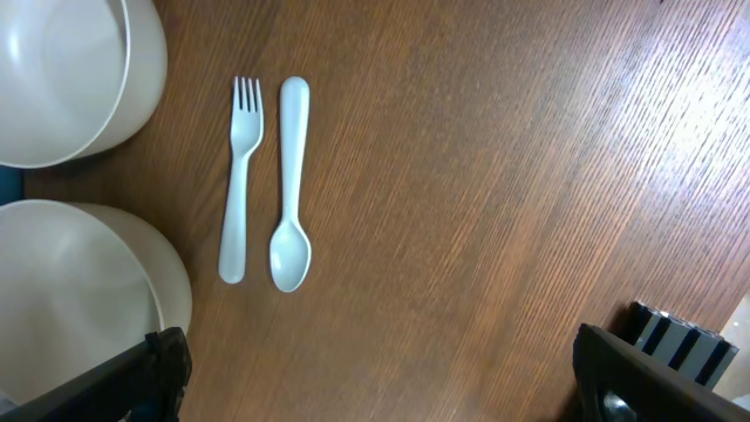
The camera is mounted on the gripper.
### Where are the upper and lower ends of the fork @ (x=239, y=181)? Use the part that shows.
(x=252, y=78) and (x=228, y=283)

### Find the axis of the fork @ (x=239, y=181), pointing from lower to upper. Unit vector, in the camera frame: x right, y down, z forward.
(0.17, -0.97, -0.16)

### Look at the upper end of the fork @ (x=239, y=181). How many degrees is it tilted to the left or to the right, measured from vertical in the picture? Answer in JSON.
{"direction": "right", "degrees": 7}

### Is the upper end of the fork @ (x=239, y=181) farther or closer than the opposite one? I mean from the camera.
Closer

